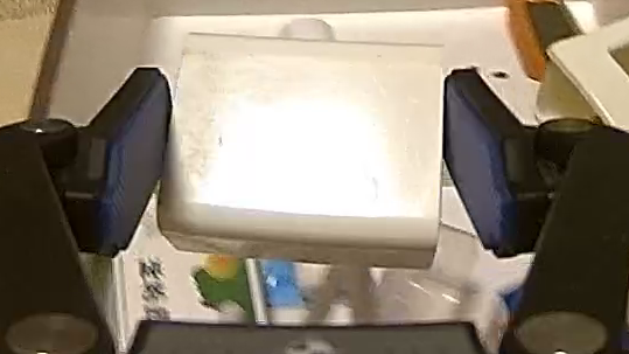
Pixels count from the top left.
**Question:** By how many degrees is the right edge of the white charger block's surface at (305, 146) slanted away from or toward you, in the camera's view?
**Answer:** toward me by 5°

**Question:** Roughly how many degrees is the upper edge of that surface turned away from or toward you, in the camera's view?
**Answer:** away from me by 15°

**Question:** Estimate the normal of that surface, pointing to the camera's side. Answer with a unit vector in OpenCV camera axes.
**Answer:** x=-0.07, y=-0.23, z=-0.97

